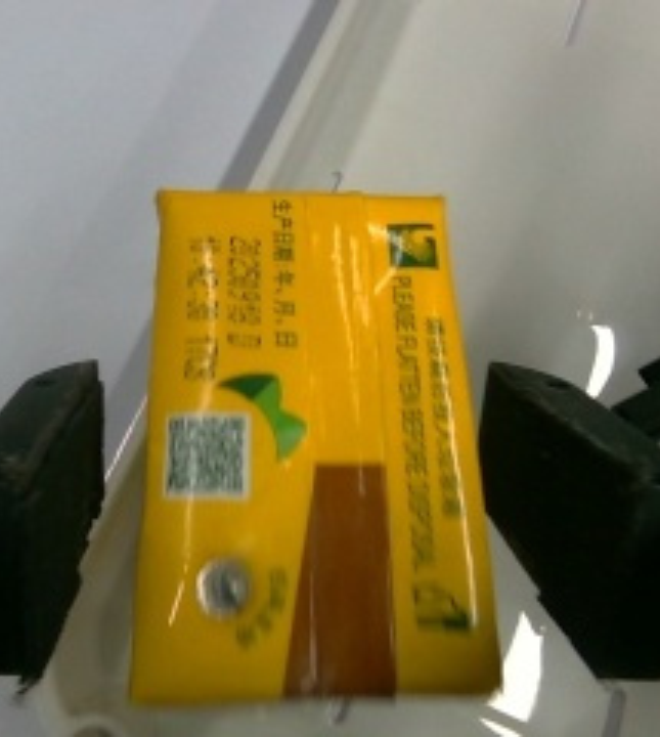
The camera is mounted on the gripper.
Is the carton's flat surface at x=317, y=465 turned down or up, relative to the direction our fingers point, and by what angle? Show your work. Normal (right, down, forward): (0.17, -0.31, -0.94)
Fingers: (-0.14, -0.30, 0.94)
Result: 35 degrees up.
